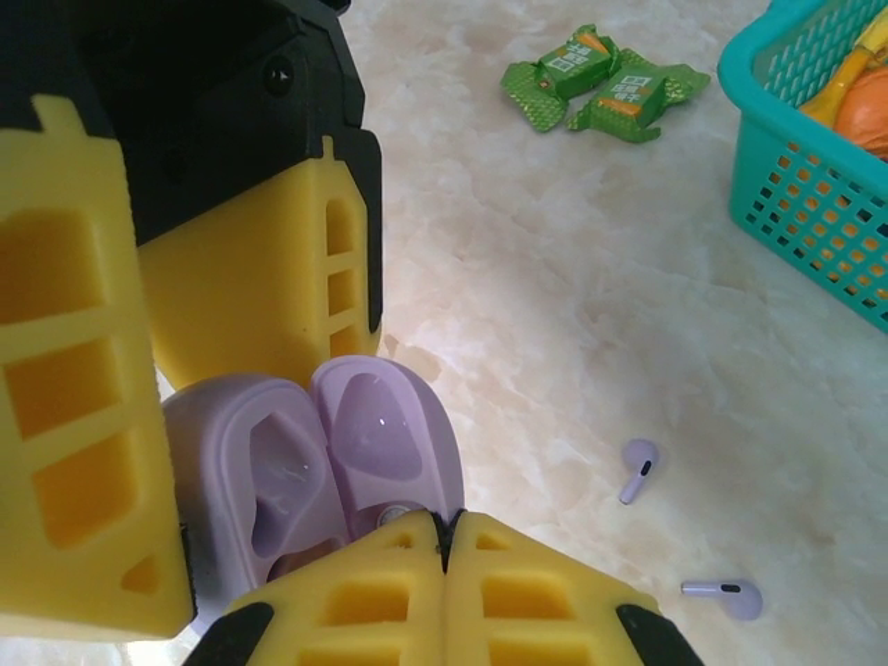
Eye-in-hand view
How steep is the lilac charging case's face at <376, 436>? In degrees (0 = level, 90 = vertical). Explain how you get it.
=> Normal (right, down, forward): (-0.39, 0.04, -0.92)
Up: (-0.07, -0.44, -0.90)
Result: 33°
